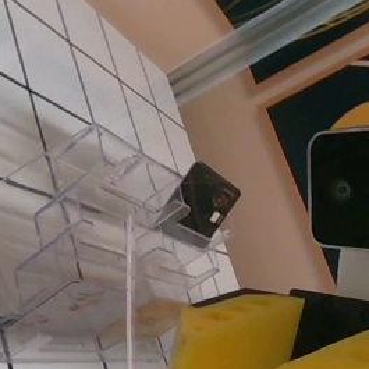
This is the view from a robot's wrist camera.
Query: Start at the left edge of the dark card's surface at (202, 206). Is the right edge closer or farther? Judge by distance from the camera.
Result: Farther
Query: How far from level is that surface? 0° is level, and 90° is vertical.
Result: 48 deg
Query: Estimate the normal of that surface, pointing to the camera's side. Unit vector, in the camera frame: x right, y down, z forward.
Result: [0.80, 0.38, -0.47]
